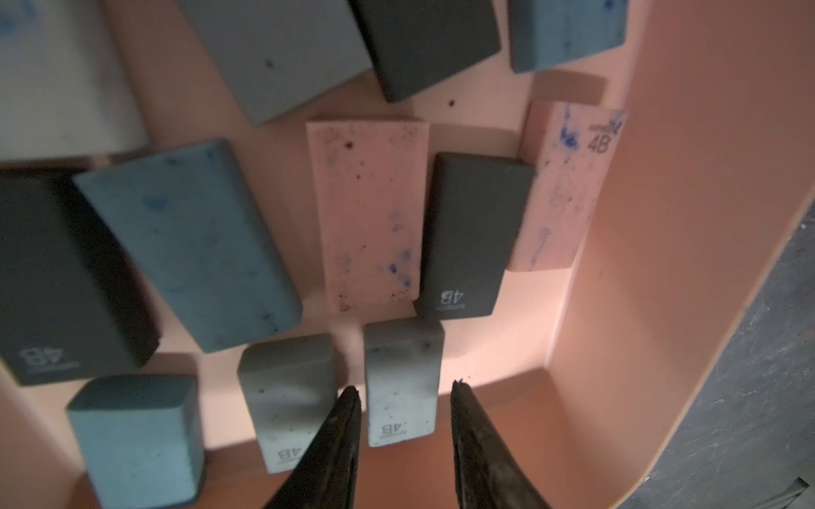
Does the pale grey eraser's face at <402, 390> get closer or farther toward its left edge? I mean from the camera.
Closer.
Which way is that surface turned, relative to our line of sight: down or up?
Down.
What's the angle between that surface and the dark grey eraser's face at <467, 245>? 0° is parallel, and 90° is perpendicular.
1°.
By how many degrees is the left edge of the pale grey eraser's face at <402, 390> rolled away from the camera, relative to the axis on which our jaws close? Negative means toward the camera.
-13
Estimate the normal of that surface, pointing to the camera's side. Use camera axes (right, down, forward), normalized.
[0.22, 0.46, -0.86]
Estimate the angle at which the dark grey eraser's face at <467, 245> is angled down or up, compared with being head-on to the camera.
29° down.
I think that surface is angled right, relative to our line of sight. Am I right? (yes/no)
Yes.
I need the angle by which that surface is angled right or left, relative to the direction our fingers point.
13° right.
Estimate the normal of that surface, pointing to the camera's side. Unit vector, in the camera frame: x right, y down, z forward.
[0.23, 0.46, -0.86]
